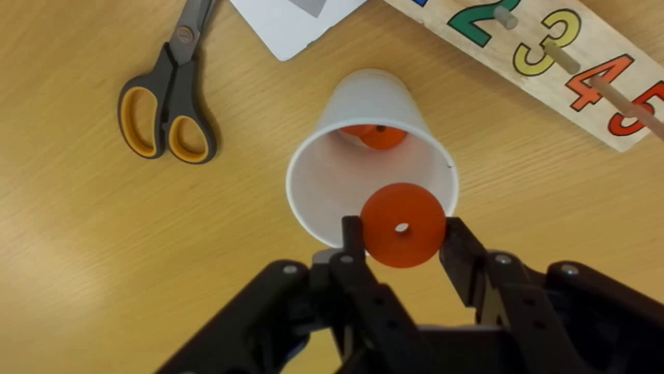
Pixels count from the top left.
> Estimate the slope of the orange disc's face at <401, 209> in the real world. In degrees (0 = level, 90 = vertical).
26 degrees
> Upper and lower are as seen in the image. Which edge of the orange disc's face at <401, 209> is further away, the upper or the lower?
the lower edge
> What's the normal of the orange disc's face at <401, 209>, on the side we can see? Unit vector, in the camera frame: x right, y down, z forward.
(-0.09, 0.19, -0.98)
